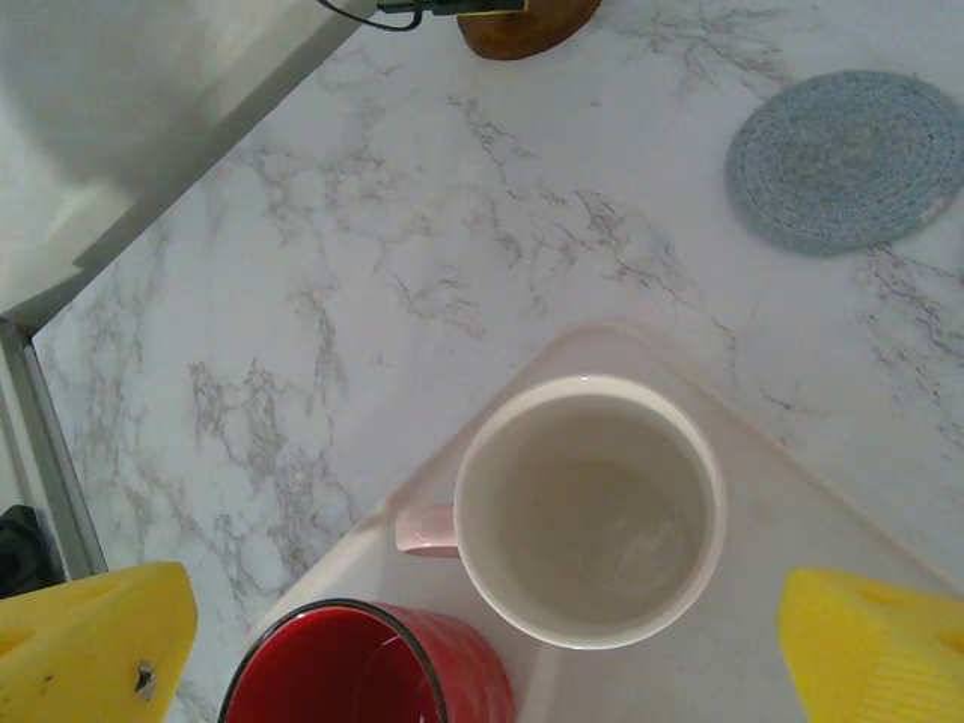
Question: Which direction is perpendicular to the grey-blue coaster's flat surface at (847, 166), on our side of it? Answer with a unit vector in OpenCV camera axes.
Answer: (-0.36, -0.38, -0.85)

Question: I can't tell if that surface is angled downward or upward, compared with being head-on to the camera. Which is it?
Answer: Up.

